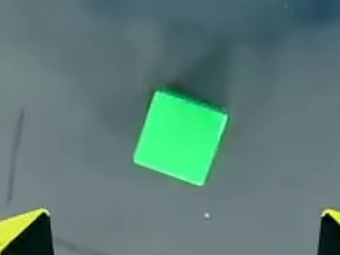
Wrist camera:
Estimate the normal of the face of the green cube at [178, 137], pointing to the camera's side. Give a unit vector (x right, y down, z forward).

(-0.09, 0.14, -0.99)

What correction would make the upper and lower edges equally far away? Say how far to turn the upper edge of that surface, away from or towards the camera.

Turn it 9 deg away from the camera.

